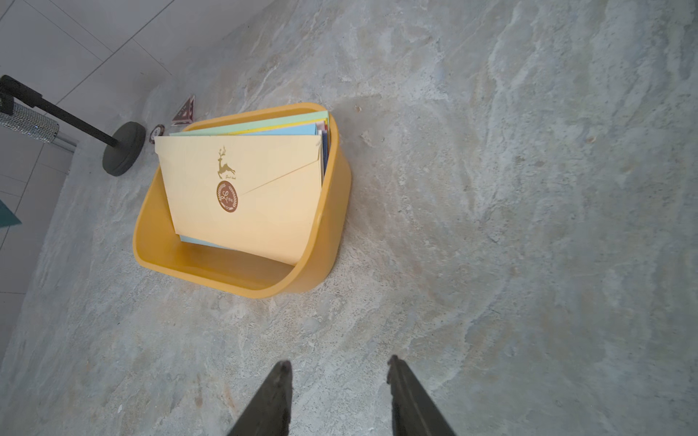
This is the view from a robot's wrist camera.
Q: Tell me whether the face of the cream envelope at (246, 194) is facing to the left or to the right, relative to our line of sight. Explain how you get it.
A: Normal (right, down, forward): x=-0.37, y=0.19, z=-0.91
Result: left
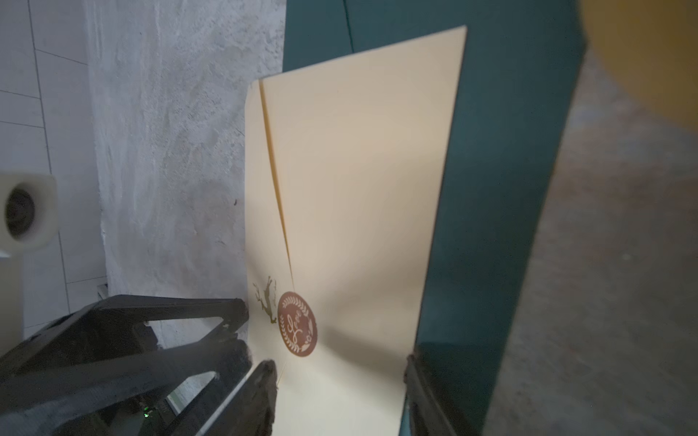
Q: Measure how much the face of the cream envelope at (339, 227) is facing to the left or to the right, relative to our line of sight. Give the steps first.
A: Normal (right, down, forward): x=-0.56, y=0.08, z=-0.83
Result: left by 37°
